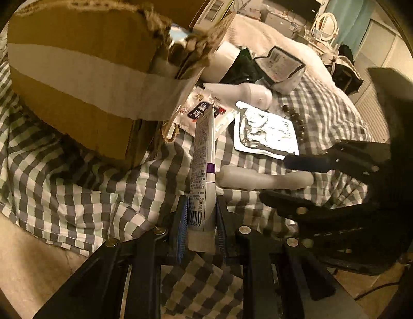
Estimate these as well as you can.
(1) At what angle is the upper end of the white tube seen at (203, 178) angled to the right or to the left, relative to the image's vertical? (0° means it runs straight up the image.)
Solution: 2° right
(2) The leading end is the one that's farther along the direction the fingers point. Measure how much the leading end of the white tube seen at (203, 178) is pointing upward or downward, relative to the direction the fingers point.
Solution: 56° up
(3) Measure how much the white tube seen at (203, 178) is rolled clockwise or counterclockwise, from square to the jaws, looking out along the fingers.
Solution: 2° CW
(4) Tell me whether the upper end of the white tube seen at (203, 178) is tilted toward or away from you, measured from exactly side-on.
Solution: away
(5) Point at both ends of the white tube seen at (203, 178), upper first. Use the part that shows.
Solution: (205, 105) and (200, 251)
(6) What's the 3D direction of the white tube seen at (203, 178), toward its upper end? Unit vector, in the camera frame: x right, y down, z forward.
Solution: x=0.03, y=-0.95, z=0.32
